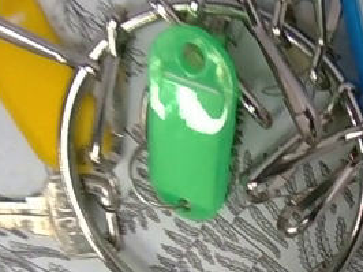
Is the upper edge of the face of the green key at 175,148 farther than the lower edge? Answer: No.
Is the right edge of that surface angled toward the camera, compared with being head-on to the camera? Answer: Yes.
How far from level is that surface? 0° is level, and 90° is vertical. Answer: 15°.
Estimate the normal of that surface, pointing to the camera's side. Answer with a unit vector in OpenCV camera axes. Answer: x=-0.47, y=0.32, z=-0.82
